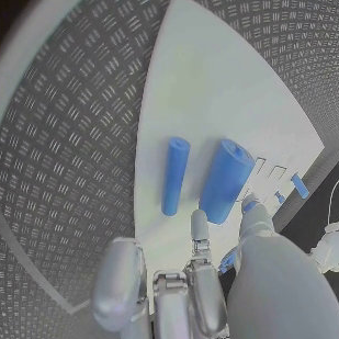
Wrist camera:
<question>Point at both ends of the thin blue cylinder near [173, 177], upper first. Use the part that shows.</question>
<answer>[180, 138] and [169, 215]</answer>
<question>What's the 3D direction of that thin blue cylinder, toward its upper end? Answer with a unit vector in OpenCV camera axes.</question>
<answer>x=0.12, y=-0.84, z=-0.52</answer>
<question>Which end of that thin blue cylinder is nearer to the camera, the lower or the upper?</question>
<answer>The upper end</answer>
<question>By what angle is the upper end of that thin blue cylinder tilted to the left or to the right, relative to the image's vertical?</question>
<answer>8 deg to the right</answer>
